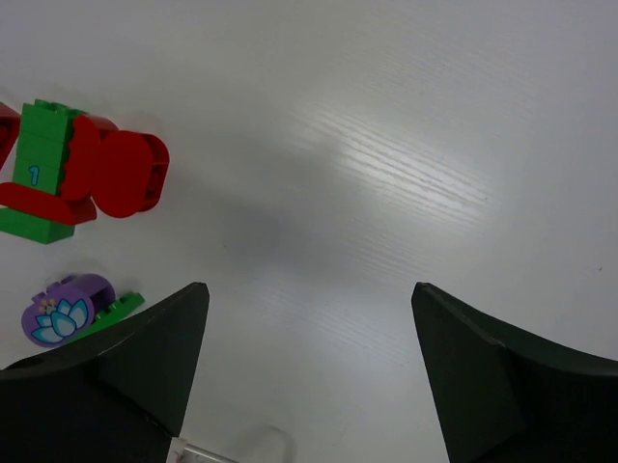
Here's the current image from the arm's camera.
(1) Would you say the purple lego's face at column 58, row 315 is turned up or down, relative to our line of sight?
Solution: down
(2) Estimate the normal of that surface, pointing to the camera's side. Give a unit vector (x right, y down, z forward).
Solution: [-0.04, 0.19, -0.98]
